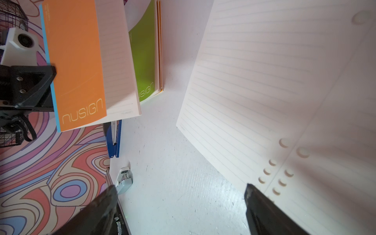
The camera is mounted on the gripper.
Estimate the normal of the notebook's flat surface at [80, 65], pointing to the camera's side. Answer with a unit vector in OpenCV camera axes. [-0.37, 0.03, -0.93]
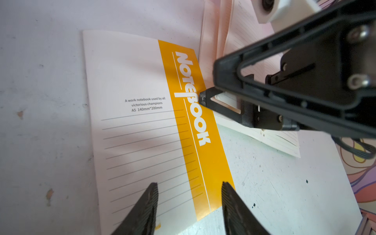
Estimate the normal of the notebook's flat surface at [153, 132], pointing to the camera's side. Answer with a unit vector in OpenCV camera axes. [0.51, -0.27, -0.82]
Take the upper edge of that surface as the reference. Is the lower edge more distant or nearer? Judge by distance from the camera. nearer
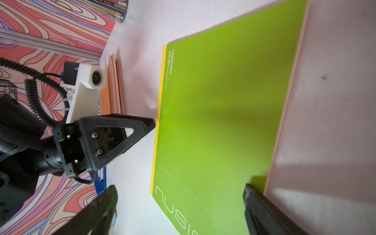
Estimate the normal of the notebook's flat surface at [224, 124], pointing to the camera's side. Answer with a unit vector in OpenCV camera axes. [-0.74, 0.01, -0.67]
